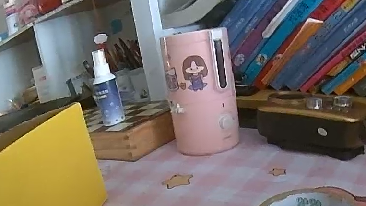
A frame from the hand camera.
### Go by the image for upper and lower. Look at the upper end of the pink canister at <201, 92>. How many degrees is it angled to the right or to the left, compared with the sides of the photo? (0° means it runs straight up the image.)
6° left.

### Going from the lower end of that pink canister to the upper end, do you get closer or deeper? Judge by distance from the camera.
Closer.

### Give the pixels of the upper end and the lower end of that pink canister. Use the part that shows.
<195, 30> and <208, 154>

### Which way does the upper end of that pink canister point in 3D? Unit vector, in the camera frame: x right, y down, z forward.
(-0.14, -0.97, -0.21)

